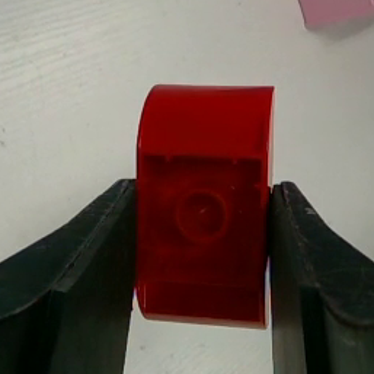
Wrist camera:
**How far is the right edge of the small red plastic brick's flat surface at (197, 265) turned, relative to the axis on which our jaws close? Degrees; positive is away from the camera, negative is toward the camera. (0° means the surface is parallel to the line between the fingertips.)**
-7

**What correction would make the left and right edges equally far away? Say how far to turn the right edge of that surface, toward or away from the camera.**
Turn it away from the camera by 10 deg.

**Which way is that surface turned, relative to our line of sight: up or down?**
Down.

